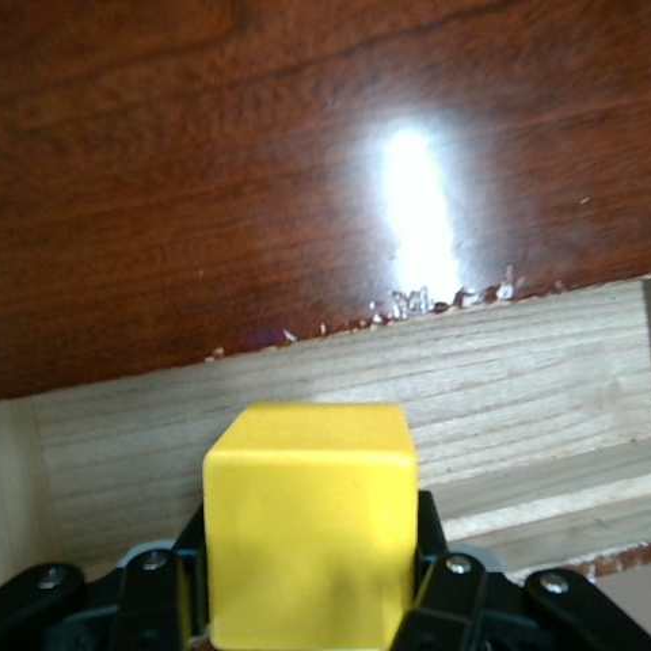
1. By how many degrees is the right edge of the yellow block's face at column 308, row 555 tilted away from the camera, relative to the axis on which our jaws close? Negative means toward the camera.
-3
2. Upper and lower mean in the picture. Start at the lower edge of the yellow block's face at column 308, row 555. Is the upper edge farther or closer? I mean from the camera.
Closer.
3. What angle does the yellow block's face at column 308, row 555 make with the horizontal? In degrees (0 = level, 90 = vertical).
11 degrees.
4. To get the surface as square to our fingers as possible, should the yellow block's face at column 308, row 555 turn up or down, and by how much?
Turn it down by 2 degrees.
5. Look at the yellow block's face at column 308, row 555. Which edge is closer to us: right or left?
Right.
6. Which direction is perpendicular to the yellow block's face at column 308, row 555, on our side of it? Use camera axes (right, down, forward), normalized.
x=-0.10, y=0.08, z=-0.99
